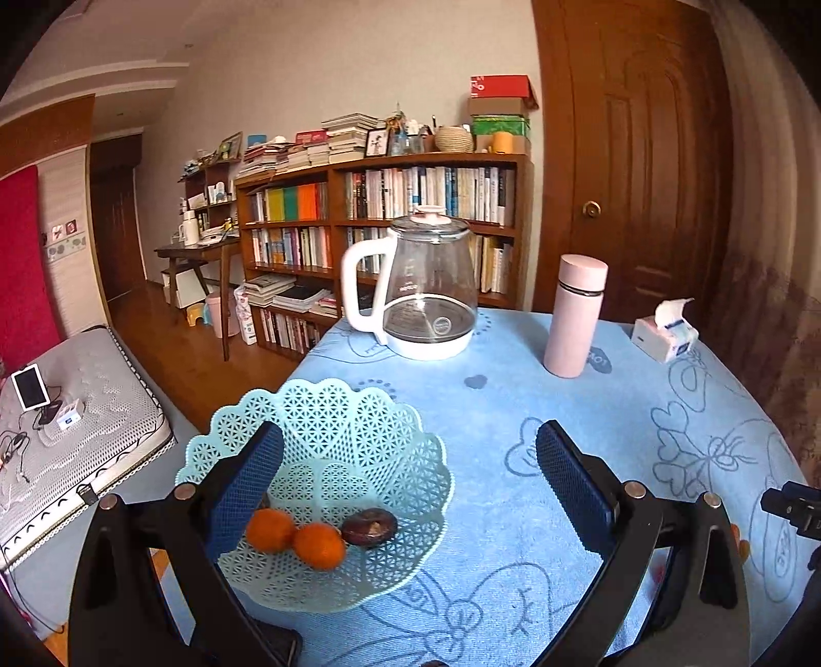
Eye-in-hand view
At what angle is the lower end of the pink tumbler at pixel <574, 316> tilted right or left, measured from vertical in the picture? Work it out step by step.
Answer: Ends: lower <559, 376>; upper <585, 256>
Result: 12 deg left
